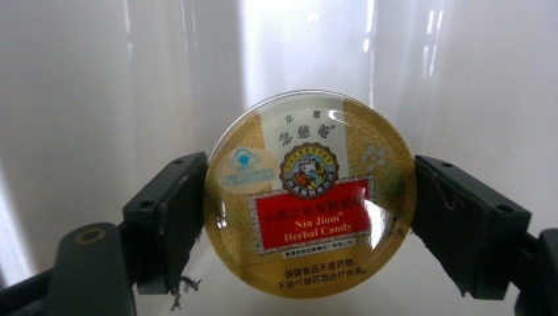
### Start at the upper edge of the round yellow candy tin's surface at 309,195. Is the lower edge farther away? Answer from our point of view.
yes

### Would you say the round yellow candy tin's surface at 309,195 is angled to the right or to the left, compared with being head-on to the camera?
right

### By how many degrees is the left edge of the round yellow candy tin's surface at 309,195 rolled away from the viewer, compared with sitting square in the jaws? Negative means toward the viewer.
-4

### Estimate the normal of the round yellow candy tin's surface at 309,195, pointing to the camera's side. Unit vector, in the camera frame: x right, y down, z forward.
[0.08, 0.23, -0.97]

